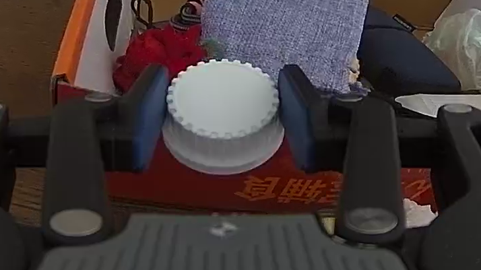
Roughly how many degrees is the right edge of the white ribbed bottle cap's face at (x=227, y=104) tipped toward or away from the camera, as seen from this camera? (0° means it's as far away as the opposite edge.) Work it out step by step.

Normal (right, down, forward): [0.02, -0.58, -0.82]
Result: 0 degrees

